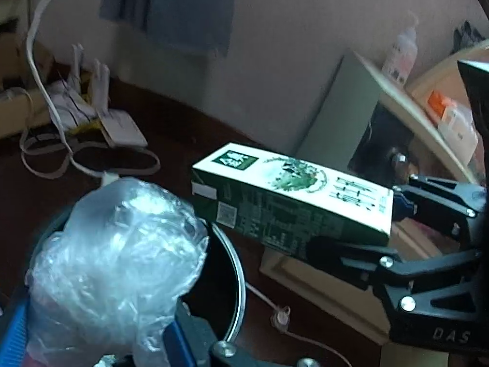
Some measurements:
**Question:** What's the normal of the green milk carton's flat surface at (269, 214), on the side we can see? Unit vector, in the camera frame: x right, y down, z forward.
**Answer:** (-0.48, 0.42, -0.77)

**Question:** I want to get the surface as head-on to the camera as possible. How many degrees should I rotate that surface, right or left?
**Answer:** Turn it right by 29°.

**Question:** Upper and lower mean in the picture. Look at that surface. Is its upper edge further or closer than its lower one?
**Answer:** Closer.

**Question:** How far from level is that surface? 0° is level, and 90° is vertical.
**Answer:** 90°.

